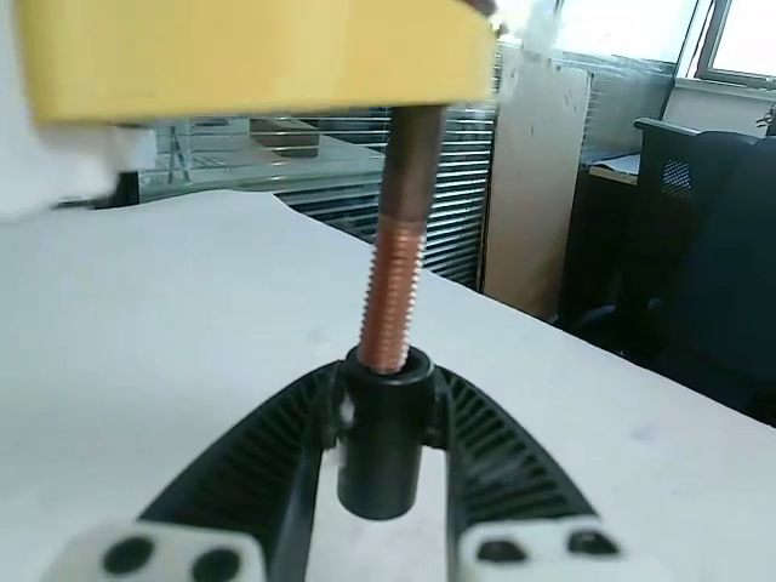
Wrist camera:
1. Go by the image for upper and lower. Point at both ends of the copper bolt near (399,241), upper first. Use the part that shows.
(421,104) and (378,373)
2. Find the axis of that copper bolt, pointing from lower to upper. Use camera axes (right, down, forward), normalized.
(0.15, -0.96, -0.24)
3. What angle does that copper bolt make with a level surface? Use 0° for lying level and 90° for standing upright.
79 deg
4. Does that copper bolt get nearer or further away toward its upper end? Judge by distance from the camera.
Nearer
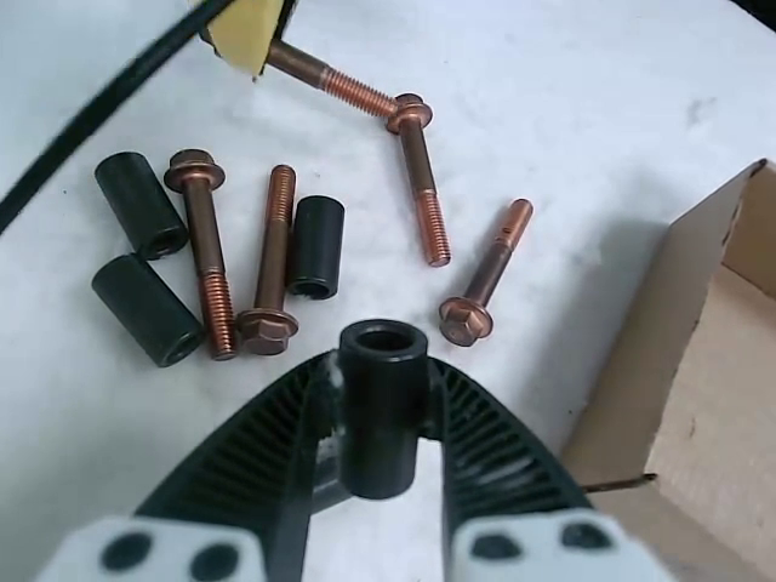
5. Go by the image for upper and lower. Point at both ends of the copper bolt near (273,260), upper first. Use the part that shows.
(284,165) and (262,354)
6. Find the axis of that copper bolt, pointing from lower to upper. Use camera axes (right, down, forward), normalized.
(-0.01, -0.86, 0.51)
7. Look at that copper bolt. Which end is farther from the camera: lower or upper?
Upper
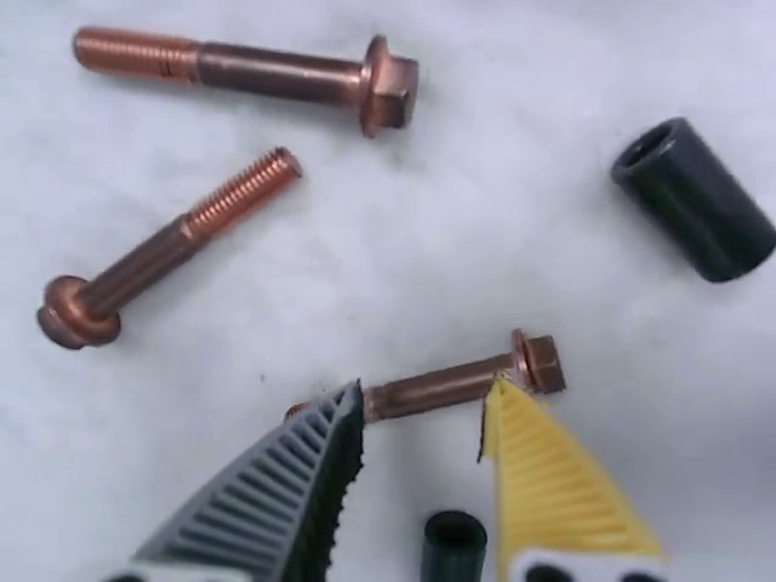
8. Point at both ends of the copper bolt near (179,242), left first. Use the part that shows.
(49,337) and (294,158)
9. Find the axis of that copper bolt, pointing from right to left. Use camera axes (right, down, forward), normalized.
(-0.82, 0.53, 0.22)
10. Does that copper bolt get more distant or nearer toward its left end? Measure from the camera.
More distant
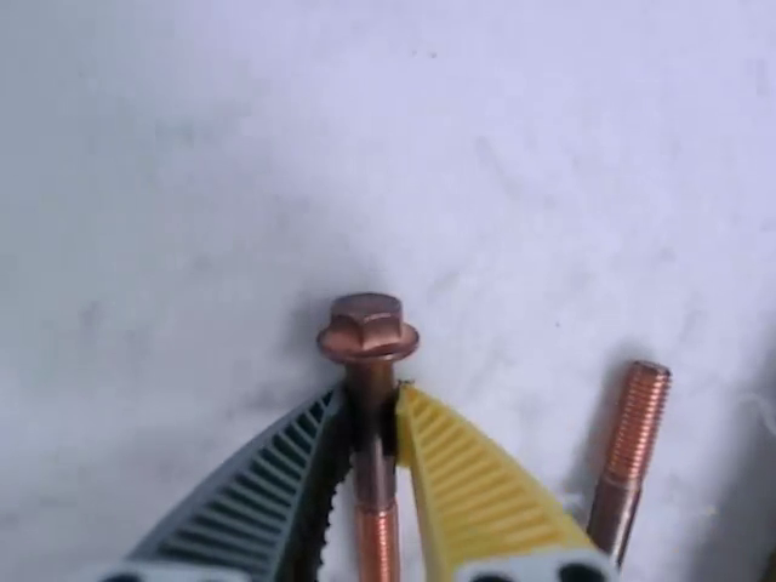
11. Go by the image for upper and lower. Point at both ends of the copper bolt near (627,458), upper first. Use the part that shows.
(655,363) and (599,557)
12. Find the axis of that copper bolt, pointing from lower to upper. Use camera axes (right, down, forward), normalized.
(0.23, -0.97, -0.10)
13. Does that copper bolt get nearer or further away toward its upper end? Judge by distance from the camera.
Nearer
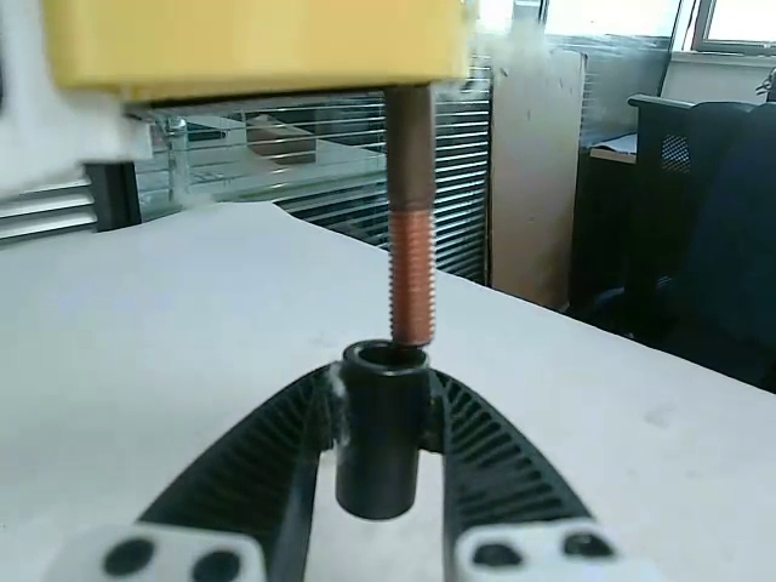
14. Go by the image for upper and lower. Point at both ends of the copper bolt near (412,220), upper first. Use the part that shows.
(411,85) and (413,346)
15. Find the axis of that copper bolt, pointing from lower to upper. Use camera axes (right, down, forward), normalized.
(-0.02, -0.97, -0.26)
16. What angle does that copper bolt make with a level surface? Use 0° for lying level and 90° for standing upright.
79 deg
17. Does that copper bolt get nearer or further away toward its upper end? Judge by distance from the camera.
Nearer
